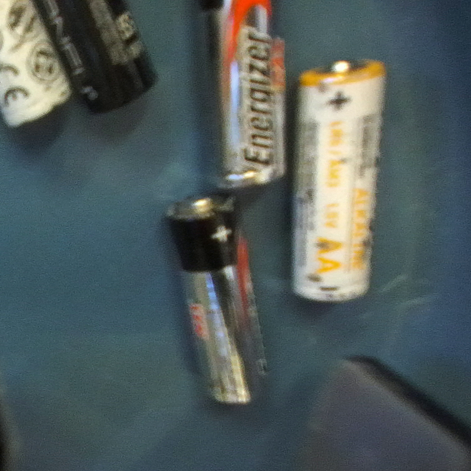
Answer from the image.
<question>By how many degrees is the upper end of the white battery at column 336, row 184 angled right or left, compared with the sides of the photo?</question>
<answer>right by 2 degrees</answer>
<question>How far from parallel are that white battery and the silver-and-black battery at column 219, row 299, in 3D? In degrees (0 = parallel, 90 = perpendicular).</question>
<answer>8 degrees</answer>
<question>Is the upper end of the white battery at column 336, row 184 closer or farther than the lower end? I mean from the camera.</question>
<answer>closer</answer>
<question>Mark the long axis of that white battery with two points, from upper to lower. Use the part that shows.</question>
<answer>column 341, row 61 and column 332, row 301</answer>
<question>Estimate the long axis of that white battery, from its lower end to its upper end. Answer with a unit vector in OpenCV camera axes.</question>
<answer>[-0.05, -0.94, -0.34]</answer>
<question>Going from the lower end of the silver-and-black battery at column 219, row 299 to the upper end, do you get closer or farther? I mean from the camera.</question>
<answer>closer</answer>
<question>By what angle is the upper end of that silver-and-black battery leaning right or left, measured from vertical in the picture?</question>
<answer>left by 10 degrees</answer>
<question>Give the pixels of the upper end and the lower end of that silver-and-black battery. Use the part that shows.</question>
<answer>column 202, row 196 and column 237, row 404</answer>
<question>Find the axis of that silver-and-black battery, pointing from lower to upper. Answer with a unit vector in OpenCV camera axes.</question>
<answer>[-0.15, -0.89, -0.42]</answer>
